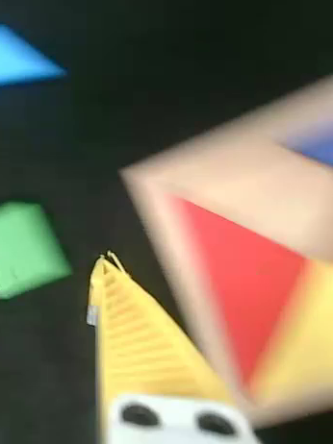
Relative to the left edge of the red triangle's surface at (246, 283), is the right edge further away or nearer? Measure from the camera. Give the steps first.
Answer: Normal (right, down, forward): x=0.24, y=0.19, z=-0.95
Result: Further away.
